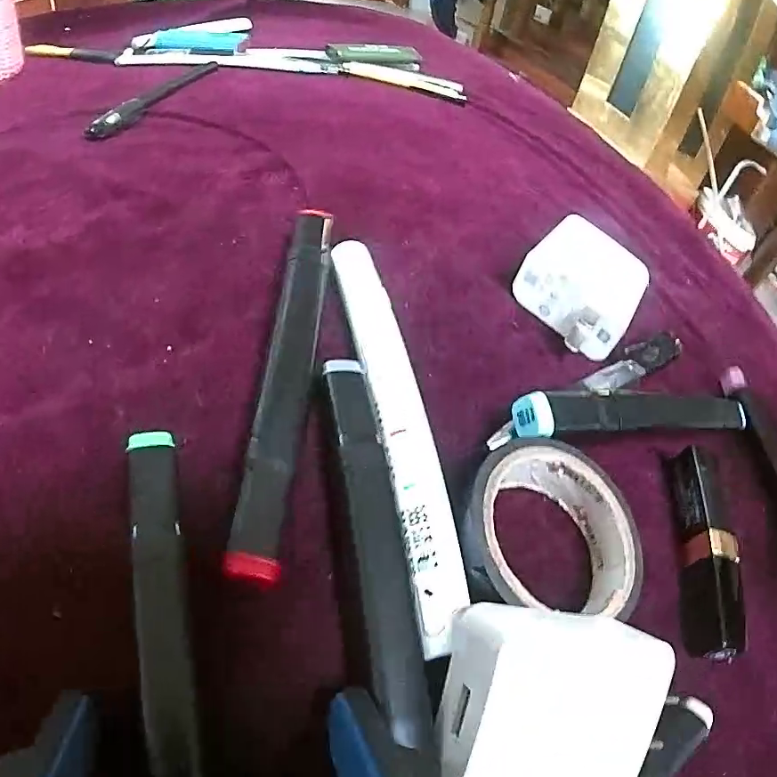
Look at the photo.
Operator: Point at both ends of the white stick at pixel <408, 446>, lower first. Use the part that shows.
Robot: <449, 657> and <344, 242>
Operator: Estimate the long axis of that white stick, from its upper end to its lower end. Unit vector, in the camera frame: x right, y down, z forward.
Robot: (0.20, 0.77, -0.60)
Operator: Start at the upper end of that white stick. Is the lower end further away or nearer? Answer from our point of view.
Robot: Nearer
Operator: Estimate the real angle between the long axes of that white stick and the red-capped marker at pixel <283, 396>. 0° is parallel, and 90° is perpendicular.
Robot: 15 deg
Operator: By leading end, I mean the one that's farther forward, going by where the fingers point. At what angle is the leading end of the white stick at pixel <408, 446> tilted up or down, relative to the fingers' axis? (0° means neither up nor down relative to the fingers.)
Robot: Up by 53 deg
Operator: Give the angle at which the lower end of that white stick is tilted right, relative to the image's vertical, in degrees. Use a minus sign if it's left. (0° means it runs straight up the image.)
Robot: 14
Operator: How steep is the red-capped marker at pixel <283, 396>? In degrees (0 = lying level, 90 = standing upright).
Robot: 1 deg
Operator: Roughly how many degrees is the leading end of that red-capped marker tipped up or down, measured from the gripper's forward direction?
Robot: Up by 54 deg
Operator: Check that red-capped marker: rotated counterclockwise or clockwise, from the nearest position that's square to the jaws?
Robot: Clockwise
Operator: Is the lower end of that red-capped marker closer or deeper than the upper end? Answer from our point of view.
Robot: Closer
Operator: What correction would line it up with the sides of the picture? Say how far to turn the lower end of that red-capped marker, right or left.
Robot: Turn it right by 11 deg
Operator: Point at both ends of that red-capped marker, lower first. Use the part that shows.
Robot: <246, 583> and <317, 211>
